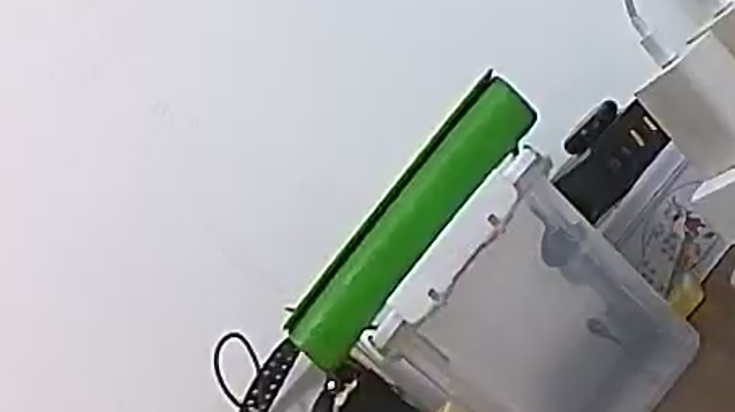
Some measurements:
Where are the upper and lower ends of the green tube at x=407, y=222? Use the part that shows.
x=518, y=94 and x=303, y=354
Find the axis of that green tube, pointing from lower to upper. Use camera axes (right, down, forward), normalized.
x=0.67, y=-0.74, z=-0.02
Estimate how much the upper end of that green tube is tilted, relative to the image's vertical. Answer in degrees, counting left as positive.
-40
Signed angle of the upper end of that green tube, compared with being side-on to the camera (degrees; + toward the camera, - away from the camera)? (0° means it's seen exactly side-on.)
0
